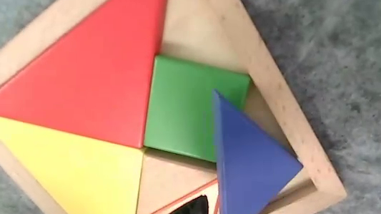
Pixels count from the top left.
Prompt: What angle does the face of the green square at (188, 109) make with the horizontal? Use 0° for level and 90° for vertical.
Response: 3 degrees

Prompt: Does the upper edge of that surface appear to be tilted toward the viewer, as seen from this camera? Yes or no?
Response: Yes

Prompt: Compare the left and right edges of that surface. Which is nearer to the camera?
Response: Right

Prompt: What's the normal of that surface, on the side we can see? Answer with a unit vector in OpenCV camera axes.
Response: (-0.23, 0.26, -0.94)

